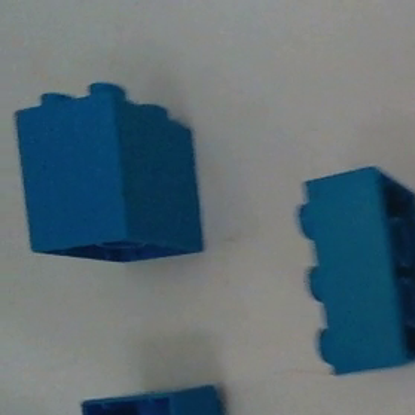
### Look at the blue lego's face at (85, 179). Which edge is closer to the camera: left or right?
Right.

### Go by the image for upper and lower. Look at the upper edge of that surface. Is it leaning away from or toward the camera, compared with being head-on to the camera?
Away.

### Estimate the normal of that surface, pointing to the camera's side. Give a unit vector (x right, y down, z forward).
[-0.59, -0.16, -0.79]

